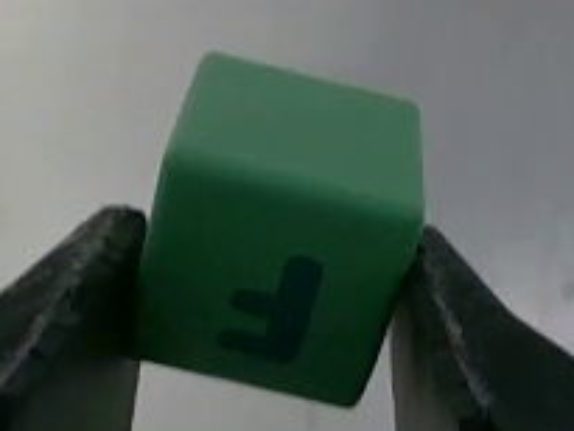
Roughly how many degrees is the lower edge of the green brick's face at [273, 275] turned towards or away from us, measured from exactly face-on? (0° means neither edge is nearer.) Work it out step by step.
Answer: Normal (right, down, forward): x=-0.06, y=0.44, z=-0.90
Result: 29 degrees away from us
